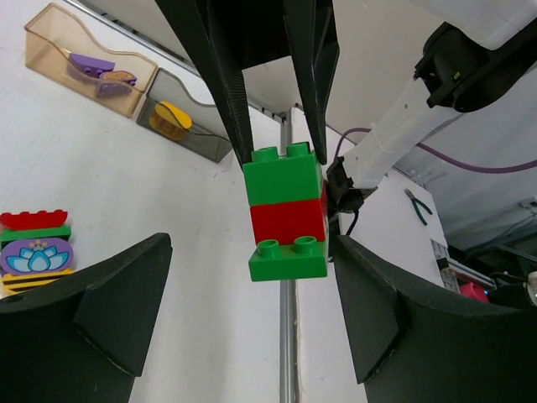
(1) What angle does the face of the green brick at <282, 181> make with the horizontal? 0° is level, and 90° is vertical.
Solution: 64°
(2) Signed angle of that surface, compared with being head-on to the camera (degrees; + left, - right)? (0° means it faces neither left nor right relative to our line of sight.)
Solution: 7
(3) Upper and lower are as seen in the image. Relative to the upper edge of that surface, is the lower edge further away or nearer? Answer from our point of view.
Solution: further away
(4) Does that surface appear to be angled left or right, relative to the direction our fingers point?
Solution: left
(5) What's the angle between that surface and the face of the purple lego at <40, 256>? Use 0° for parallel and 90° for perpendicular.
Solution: 64°
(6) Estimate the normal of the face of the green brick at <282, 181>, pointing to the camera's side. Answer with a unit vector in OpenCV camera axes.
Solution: (-0.16, 0.23, -0.96)
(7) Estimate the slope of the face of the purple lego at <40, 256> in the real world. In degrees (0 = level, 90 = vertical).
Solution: 0°
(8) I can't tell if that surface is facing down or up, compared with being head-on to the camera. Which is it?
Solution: up
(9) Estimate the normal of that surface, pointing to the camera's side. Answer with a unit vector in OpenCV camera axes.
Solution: (0.58, -0.47, -0.67)
